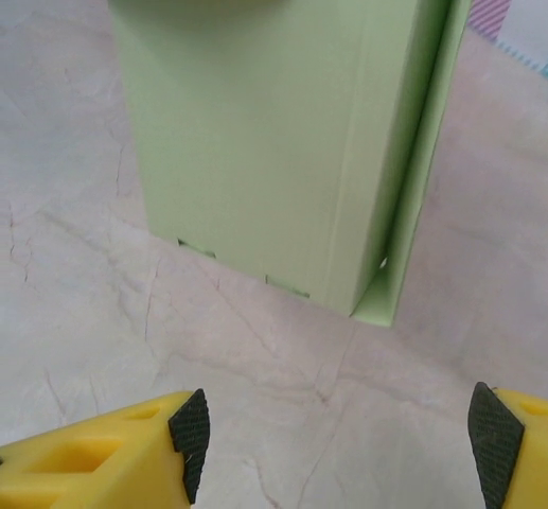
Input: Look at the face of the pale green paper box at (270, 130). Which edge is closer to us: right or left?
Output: right
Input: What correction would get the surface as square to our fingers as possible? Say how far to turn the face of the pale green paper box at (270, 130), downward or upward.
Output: turn it 10 degrees up
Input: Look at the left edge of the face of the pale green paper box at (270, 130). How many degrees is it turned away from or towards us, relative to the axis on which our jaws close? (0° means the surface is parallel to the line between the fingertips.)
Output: 23 degrees away
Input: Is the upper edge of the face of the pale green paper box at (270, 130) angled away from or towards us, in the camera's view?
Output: towards
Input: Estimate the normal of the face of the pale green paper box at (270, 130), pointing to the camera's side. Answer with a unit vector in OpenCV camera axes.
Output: x=-0.50, y=0.54, z=-0.68
